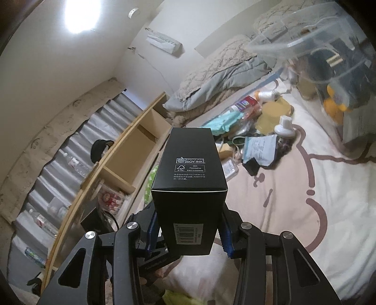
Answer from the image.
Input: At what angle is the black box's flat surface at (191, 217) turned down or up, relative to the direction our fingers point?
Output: 17° down
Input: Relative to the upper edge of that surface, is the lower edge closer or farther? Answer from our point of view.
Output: farther
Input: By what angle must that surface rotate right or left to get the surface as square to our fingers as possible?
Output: 0°
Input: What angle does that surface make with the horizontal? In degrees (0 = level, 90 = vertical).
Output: 89°
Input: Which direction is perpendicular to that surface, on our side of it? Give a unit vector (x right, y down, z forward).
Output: (-0.02, 0.47, -0.88)
